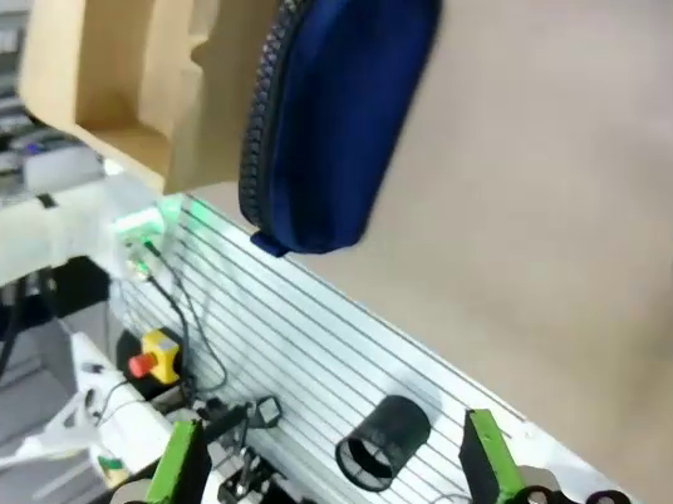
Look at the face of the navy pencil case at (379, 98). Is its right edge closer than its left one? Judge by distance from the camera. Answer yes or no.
no
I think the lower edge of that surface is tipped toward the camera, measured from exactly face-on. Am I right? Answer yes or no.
no
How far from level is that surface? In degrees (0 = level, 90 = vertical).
68 deg
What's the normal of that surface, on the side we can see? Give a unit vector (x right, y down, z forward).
[0.47, 0.60, -0.65]
